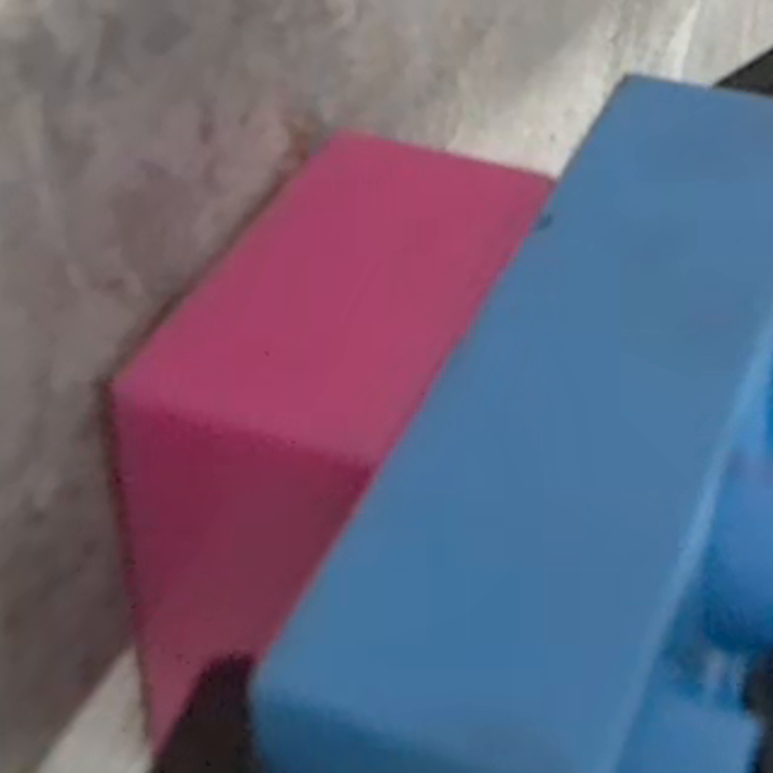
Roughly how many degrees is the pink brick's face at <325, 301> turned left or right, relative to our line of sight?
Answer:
5 degrees left
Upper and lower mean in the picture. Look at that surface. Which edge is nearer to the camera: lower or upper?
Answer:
lower
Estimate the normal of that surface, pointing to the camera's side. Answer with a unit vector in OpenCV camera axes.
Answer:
x=-0.04, y=-0.76, z=-0.65
